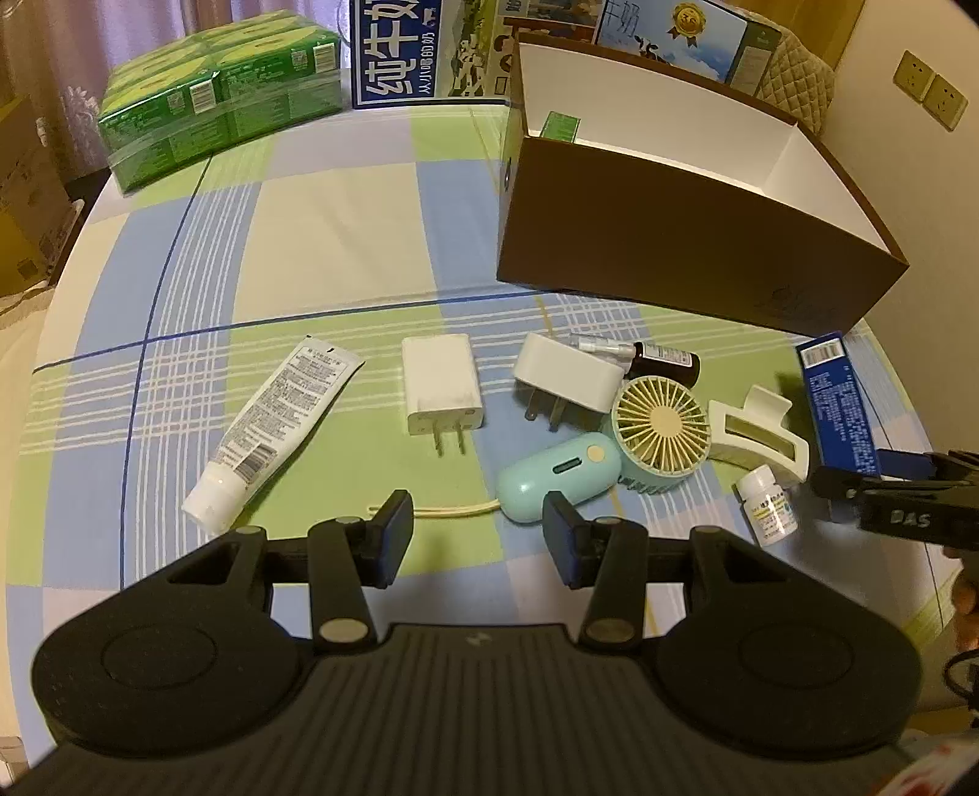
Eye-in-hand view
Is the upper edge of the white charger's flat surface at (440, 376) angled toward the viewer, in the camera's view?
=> no
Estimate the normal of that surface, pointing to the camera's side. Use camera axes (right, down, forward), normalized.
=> (0.11, -0.51, -0.85)
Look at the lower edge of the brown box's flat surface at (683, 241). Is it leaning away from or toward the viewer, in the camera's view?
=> away
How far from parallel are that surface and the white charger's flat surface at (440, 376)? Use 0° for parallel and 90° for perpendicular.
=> 88 degrees
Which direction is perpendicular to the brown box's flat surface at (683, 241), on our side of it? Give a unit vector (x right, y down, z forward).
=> (-0.04, 0.88, -0.48)
